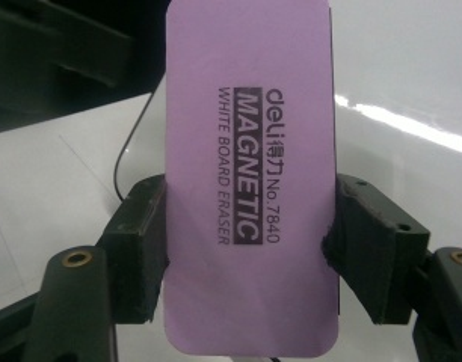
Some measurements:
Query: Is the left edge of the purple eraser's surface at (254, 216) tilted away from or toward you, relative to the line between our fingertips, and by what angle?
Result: 5 degrees away
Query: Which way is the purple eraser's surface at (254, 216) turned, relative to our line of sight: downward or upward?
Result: Down
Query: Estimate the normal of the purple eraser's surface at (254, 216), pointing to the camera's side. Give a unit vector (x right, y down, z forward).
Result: [-0.05, 0.09, -0.99]
